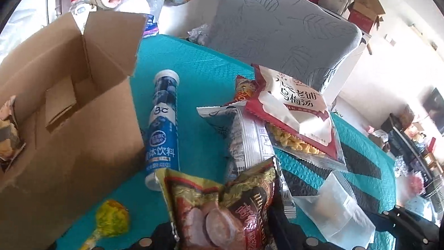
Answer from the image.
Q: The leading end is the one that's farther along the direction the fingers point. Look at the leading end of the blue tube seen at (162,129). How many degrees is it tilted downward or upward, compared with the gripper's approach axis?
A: 45 degrees up.
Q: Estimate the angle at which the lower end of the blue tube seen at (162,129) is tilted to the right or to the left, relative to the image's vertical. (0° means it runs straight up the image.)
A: 4 degrees left.
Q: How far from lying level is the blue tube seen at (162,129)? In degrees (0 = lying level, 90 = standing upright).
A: 1 degree.
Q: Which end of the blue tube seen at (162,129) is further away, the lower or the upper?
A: Upper.
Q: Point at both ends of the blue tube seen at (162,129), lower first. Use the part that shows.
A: (160,190) and (169,69)
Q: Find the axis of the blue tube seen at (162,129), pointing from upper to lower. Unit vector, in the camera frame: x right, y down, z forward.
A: [0.16, 0.73, -0.67]
